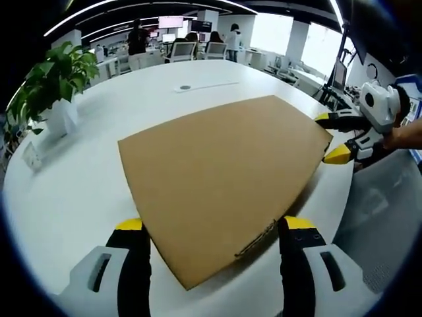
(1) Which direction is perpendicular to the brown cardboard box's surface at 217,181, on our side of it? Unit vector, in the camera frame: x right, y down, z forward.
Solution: (0.09, -0.64, -0.77)
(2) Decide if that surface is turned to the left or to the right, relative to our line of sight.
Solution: To the right
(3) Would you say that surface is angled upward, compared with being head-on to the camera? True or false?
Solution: True
